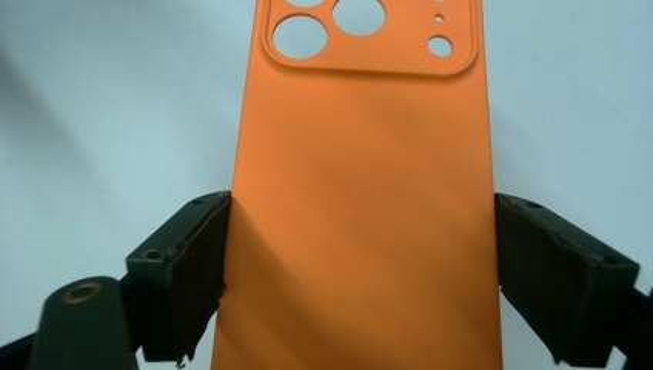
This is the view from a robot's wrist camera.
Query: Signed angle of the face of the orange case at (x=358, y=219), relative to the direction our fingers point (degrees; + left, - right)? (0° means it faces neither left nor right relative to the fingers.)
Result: 2
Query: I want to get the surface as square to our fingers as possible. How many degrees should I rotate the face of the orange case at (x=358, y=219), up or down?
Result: turn it down by 28 degrees
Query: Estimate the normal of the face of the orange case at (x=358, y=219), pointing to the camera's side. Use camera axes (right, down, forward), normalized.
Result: [-0.02, -0.17, -0.99]
